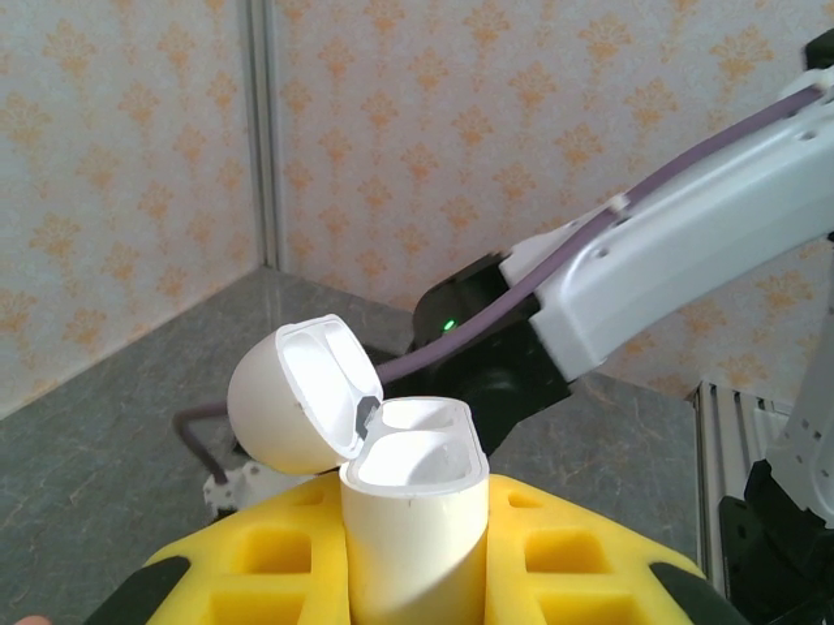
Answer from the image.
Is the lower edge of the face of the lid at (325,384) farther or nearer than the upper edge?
nearer
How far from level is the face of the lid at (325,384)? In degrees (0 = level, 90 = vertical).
56 degrees
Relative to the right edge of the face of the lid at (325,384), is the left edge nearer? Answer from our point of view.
yes
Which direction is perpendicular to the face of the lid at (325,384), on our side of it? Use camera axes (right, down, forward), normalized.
[0.87, -0.47, -0.15]
